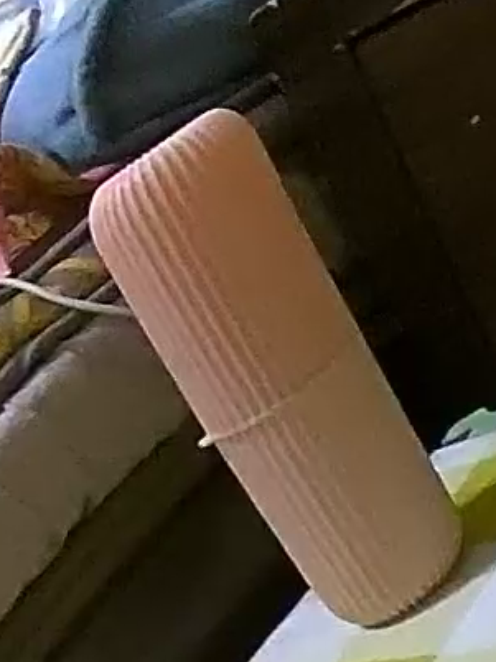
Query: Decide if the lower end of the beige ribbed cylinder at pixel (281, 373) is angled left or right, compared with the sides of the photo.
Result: Right.
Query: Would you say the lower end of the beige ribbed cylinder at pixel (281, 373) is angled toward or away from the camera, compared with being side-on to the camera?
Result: Away from the camera.
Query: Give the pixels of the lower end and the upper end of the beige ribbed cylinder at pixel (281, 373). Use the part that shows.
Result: (418, 604) and (159, 142)
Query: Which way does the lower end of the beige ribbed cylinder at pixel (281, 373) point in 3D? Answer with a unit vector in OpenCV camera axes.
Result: [0.52, 0.83, 0.18]
